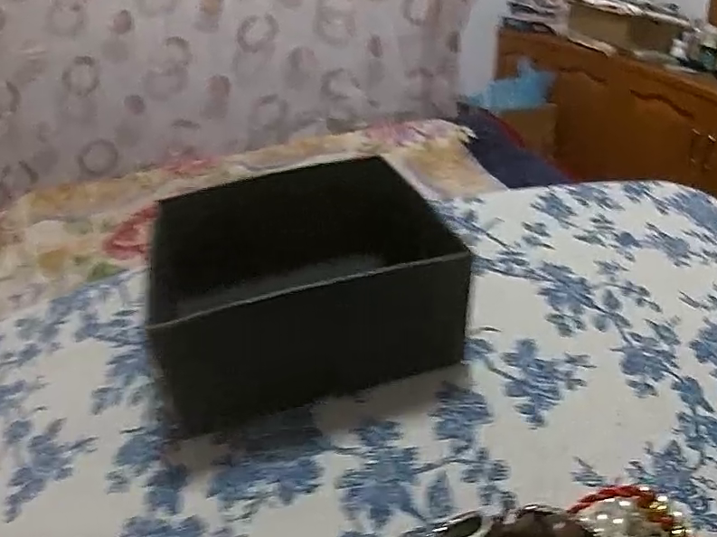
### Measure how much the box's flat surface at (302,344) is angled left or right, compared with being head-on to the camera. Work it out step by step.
Normal (right, down, forward): [0.28, 0.50, -0.82]
Result: right by 15°

